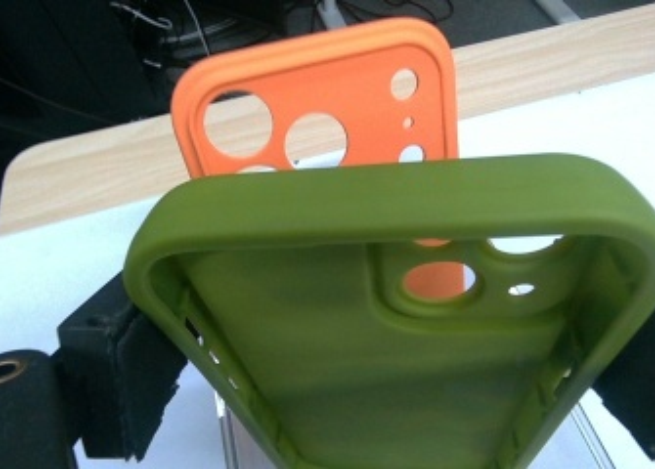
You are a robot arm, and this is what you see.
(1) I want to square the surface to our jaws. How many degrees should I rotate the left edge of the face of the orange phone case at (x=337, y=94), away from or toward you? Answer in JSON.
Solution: {"turn": "away", "degrees": 10}
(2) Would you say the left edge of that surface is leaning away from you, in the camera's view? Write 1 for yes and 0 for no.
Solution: 0
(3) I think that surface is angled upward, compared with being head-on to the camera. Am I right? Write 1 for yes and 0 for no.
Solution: 0
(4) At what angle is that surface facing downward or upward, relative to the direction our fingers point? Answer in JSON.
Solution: {"direction": "down", "degrees": 8}
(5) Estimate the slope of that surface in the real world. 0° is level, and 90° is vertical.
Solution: 59°
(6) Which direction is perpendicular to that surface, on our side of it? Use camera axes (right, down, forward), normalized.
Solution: (0.15, 0.44, -0.89)
